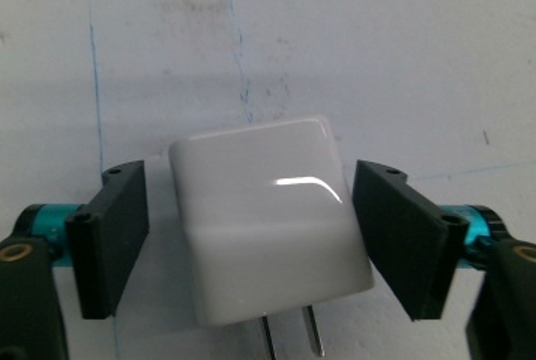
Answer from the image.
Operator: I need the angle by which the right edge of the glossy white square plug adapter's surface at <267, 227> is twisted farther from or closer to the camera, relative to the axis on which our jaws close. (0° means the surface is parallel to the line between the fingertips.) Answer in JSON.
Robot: {"direction": "farther", "degrees": 4}
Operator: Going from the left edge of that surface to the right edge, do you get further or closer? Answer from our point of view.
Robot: Further.
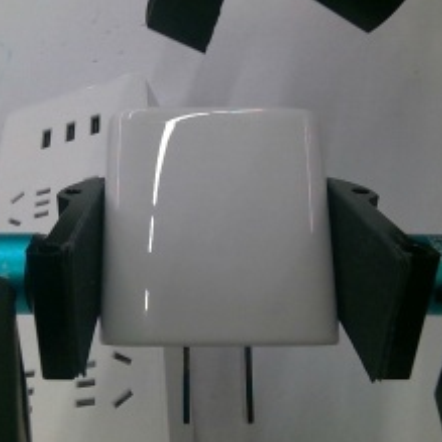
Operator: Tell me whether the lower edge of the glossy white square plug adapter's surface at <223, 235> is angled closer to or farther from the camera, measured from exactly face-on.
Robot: Closer.
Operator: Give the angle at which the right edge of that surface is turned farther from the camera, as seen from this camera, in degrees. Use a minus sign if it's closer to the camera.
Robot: 4
